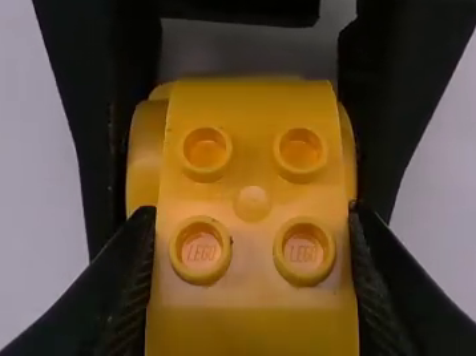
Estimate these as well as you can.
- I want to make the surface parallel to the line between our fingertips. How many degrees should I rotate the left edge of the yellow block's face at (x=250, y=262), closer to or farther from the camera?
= turn it 1° farther from the camera
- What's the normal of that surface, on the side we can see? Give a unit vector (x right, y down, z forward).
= (-0.01, -0.24, -0.97)
